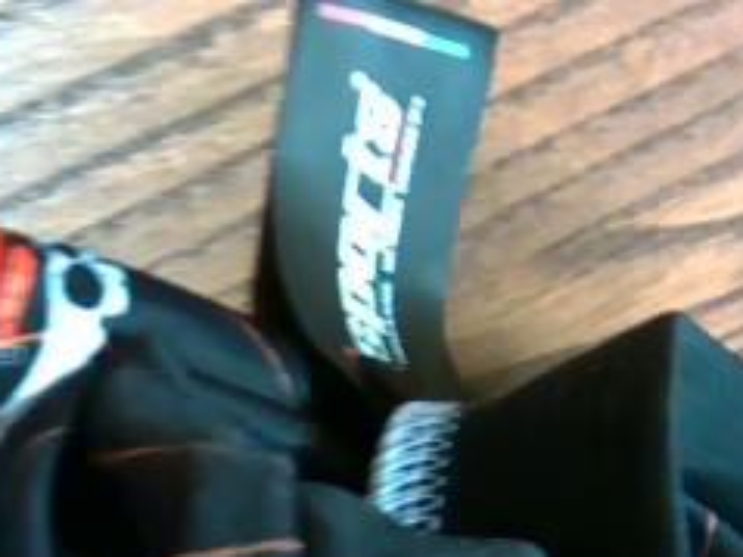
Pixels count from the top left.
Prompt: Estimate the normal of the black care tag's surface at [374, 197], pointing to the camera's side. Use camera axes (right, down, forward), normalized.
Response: (0.64, 0.03, -0.77)

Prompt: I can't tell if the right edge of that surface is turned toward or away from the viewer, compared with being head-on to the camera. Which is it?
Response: away from the viewer

